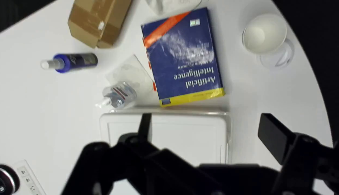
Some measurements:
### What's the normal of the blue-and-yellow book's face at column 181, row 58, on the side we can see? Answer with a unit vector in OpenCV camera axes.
[-0.18, 0.15, -0.97]

